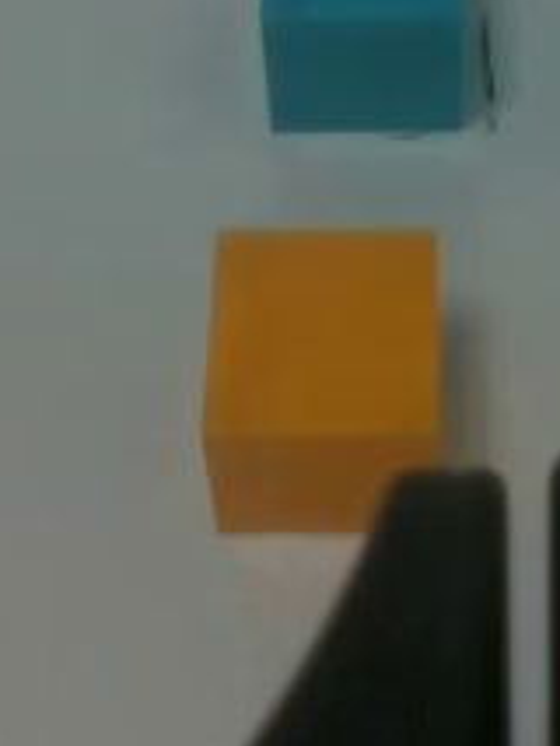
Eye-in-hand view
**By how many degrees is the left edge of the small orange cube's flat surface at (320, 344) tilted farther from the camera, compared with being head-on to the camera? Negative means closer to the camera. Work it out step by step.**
Normal (right, down, forward): x=-0.11, y=-0.46, z=-0.88
Result: 6

